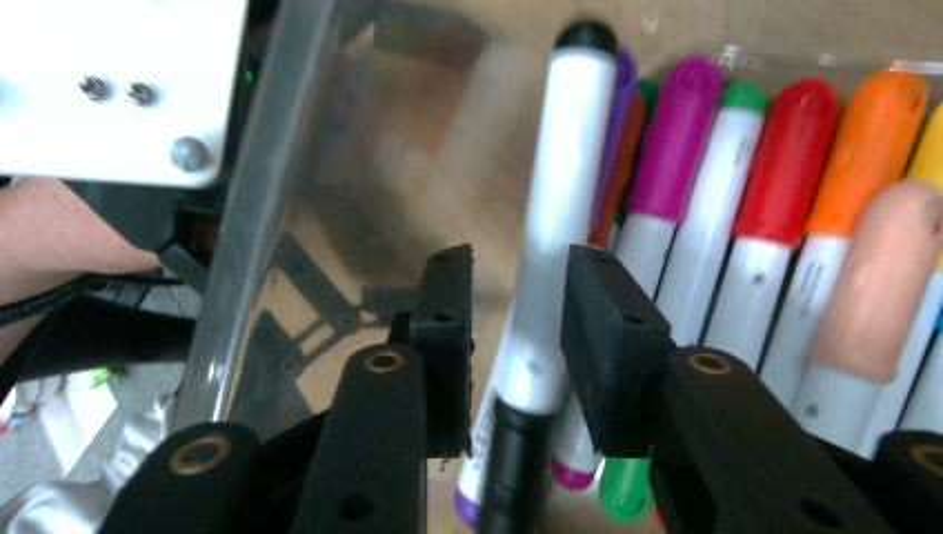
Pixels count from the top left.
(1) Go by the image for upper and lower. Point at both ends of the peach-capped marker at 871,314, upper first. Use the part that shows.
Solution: 920,181 and 825,438
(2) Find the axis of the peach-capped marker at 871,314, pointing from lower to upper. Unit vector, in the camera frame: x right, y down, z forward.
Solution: [0.24, -0.96, -0.13]
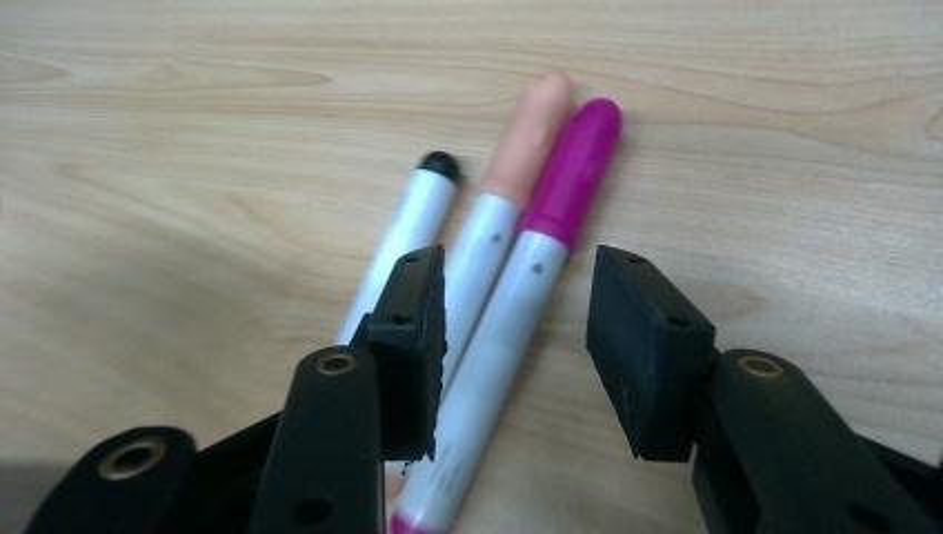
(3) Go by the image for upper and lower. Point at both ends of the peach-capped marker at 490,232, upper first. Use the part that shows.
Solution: 552,69 and 432,388
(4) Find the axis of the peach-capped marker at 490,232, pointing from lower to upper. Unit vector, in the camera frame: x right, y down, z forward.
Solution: [0.35, -0.92, 0.16]
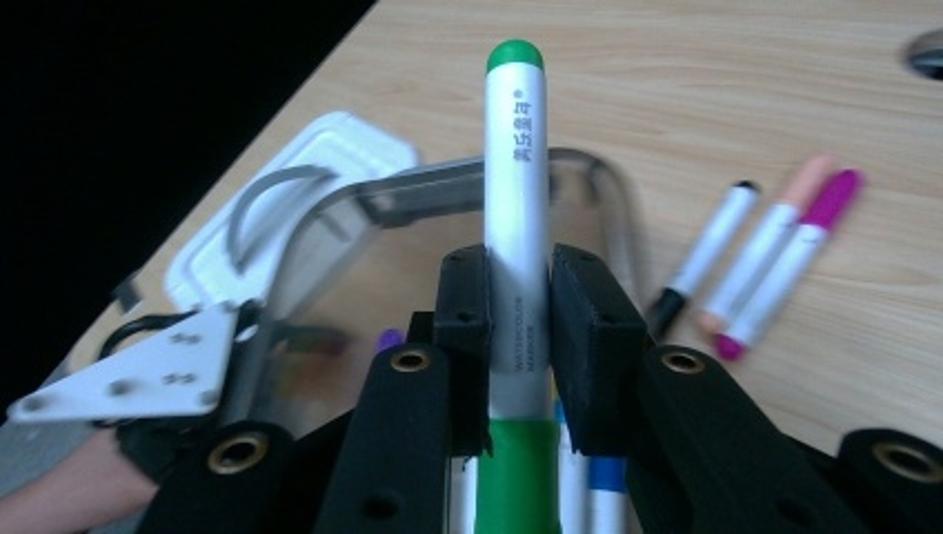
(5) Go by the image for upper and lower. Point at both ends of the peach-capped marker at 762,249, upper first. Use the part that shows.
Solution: 825,154 and 705,333
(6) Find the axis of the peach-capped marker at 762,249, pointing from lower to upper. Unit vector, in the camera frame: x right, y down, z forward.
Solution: [0.62, -0.76, 0.18]
